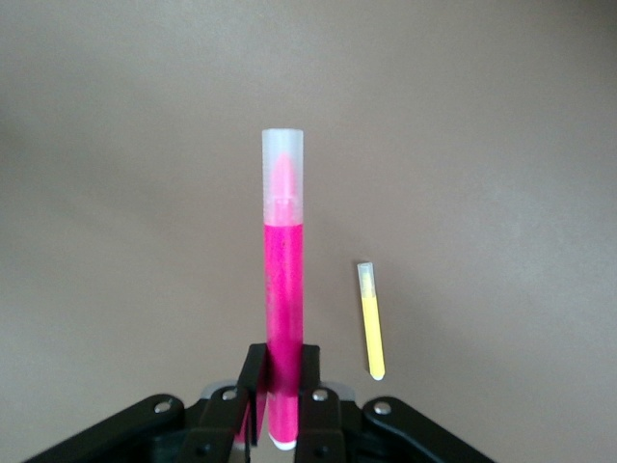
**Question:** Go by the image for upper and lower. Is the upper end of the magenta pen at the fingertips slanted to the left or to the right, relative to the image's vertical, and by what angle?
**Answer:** 0°

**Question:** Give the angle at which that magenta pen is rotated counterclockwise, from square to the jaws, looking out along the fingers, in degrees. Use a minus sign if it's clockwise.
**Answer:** -1

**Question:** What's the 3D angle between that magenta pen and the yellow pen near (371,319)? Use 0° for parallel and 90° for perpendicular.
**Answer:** 10°

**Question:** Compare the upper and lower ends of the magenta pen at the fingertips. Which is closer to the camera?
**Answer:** Upper

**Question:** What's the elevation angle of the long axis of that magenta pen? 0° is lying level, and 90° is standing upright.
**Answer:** 2°

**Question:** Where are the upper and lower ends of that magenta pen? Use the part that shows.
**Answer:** (284,129) and (284,449)

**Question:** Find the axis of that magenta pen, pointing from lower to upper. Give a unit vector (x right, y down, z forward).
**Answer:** (0.01, -0.99, -0.17)

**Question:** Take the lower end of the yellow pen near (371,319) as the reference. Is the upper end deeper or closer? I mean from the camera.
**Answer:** Closer

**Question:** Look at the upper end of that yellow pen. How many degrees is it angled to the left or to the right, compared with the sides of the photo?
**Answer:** 7° left

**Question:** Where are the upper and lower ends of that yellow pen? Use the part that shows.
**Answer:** (364,262) and (378,379)

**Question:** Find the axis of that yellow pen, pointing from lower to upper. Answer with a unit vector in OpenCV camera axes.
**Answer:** (-0.15, -0.97, -0.21)

